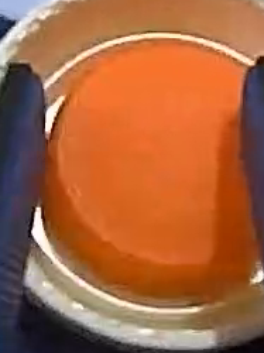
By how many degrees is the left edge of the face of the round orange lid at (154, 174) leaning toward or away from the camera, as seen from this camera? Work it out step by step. Normal (right, down, forward): [0.00, -0.29, -0.96]
Result: Toward by 1°.
